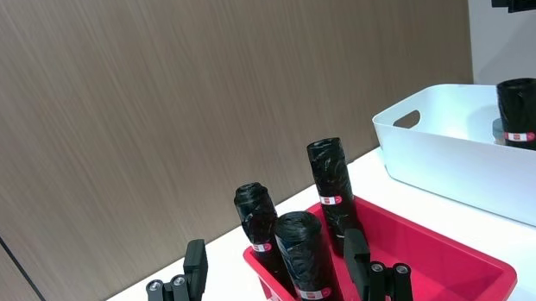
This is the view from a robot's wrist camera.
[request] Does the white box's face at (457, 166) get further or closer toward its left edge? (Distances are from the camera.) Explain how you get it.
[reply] Normal (right, down, forward): [-0.80, 0.50, -0.33]
Result: Further
